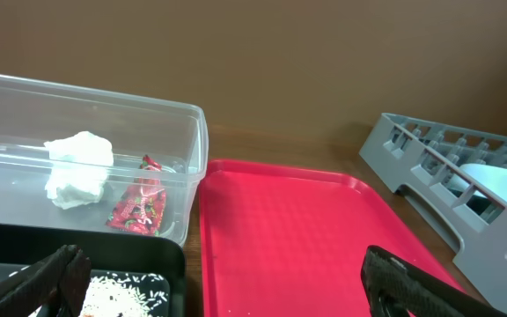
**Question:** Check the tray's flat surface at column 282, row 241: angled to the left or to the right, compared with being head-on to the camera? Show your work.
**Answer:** Normal (right, down, forward): [0.24, -0.85, -0.47]
Result: Right

